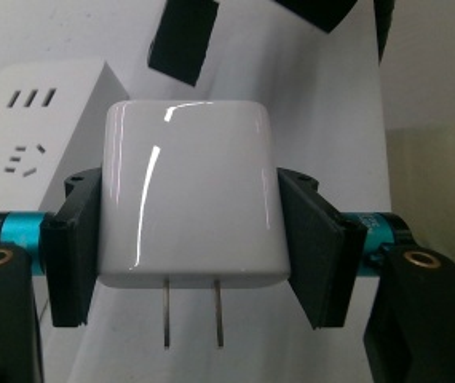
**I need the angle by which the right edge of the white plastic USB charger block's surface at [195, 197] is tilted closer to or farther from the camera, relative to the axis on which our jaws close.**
closer to the camera by 1 deg

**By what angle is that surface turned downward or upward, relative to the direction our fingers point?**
upward by 39 deg

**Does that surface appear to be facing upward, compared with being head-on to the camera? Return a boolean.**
true

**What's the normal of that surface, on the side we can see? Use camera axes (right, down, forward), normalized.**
[0.16, -0.37, -0.91]

